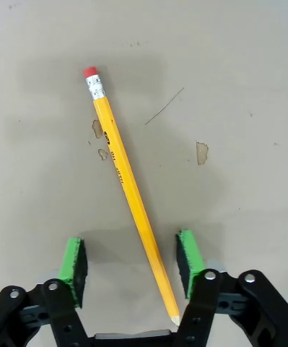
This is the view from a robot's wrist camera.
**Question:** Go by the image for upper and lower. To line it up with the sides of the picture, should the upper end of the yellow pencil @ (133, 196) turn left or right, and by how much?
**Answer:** Turn it 19 deg right

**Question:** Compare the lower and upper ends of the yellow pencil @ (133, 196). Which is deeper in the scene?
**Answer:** Lower

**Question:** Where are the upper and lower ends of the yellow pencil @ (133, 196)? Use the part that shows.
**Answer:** (88, 68) and (177, 325)

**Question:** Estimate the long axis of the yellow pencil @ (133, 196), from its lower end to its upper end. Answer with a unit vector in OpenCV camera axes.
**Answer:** (-0.31, -0.92, -0.23)

